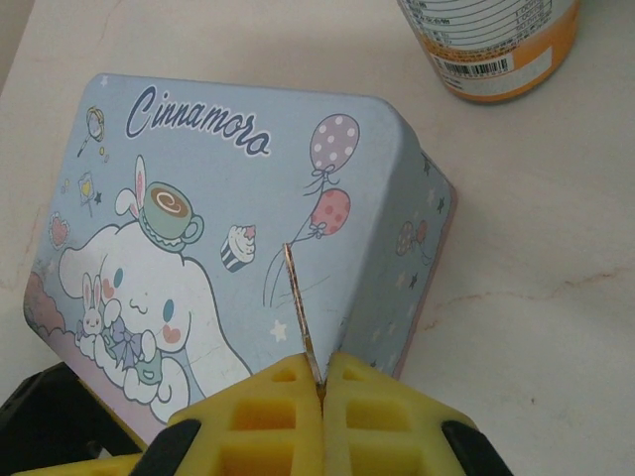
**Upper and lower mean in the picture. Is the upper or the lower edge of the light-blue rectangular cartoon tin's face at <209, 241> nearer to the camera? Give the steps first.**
Normal (right, down, forward): [-0.52, -0.13, -0.85]
Result: The lower edge

